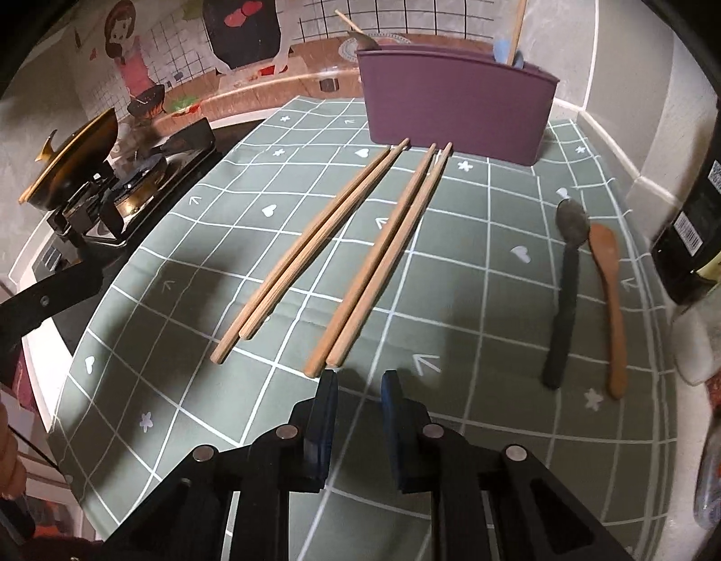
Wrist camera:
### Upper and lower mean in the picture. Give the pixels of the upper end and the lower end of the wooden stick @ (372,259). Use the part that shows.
(436,144) and (308,376)

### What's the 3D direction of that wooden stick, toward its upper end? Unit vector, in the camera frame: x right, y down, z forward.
[0.41, -0.76, 0.51]

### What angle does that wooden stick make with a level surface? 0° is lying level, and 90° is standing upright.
0°

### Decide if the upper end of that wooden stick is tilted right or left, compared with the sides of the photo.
Right

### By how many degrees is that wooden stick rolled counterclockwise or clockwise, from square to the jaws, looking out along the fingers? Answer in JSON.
{"direction": "clockwise", "degrees": 32}

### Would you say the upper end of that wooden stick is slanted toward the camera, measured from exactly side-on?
Nope

